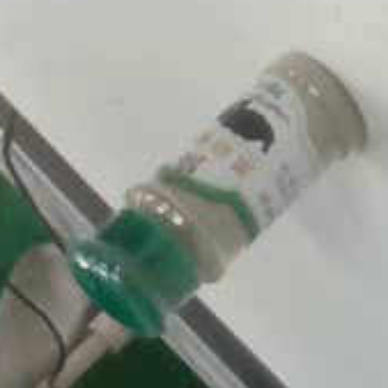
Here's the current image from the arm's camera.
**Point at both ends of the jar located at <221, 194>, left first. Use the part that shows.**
<100, 307> and <341, 83>

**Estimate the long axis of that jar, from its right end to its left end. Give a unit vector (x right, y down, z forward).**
x=-0.67, y=0.63, z=-0.40

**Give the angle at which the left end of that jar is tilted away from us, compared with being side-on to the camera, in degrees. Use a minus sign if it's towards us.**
-24

